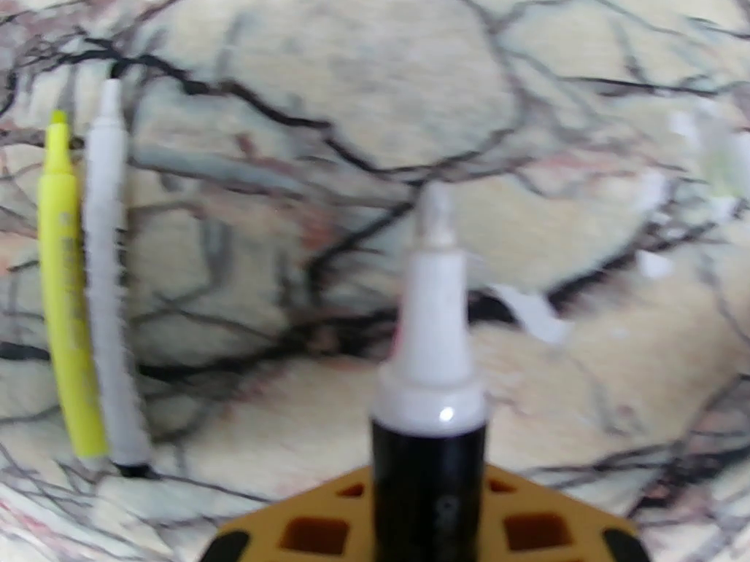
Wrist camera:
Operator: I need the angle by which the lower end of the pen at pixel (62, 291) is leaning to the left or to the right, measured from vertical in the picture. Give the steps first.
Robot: Ends: lower (96, 467); upper (62, 111)
Result: 6° right
